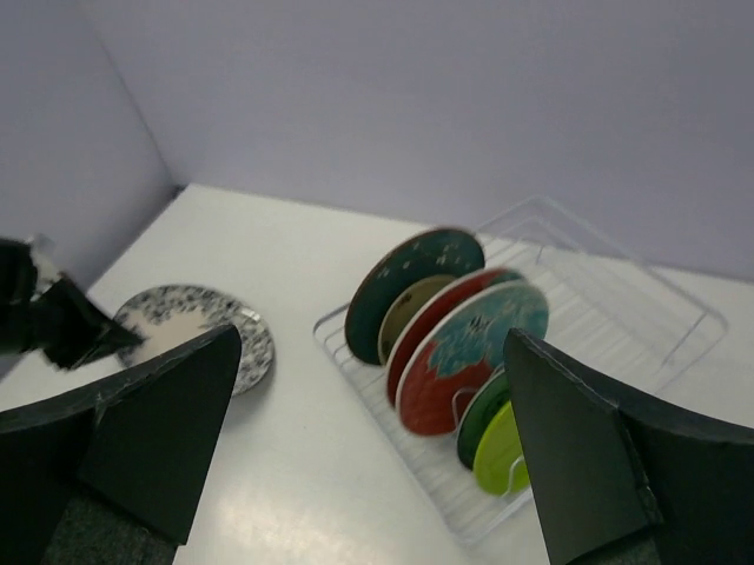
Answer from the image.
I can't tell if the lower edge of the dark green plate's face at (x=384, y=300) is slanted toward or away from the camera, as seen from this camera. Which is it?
away from the camera
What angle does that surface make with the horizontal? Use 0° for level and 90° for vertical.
83 degrees
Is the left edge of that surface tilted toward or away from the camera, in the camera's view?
toward the camera
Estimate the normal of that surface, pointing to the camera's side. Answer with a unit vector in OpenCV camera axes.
[0.61, 0.47, -0.64]
